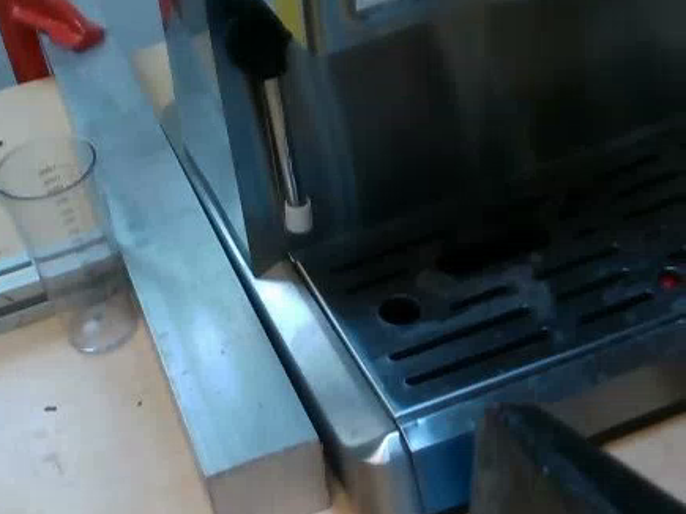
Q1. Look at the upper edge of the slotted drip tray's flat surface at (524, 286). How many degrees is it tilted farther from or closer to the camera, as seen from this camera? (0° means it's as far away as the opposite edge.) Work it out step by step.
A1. Normal (right, down, forward): (-0.07, -0.74, -0.67)
Result: Farther by 46 deg.

